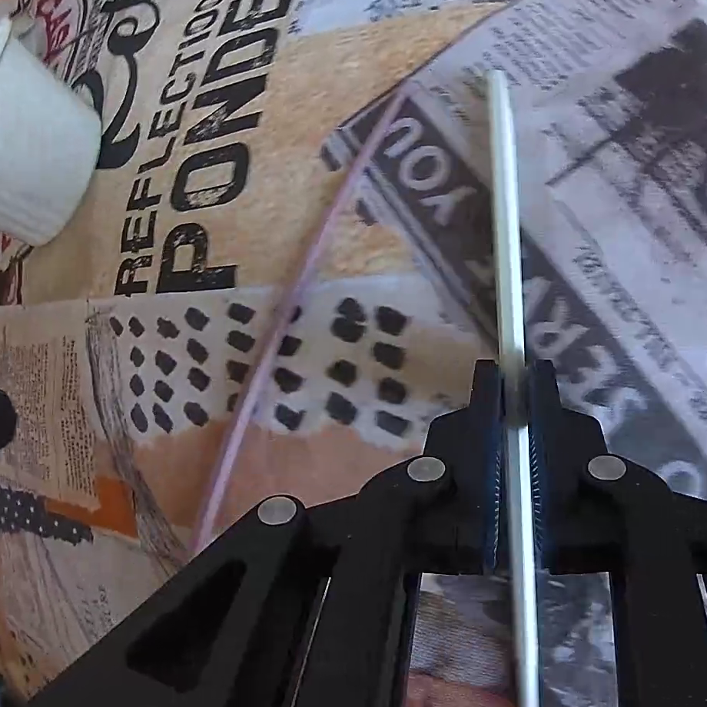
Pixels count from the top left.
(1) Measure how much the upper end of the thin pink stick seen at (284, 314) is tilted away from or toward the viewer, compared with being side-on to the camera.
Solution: 4° toward the viewer
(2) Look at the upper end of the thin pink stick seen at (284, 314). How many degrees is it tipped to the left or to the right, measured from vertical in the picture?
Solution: 24° to the right
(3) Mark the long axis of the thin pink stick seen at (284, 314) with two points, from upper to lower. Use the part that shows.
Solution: (408, 82) and (197, 557)
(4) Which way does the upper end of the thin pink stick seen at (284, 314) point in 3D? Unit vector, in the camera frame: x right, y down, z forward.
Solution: (0.41, -0.91, -0.06)
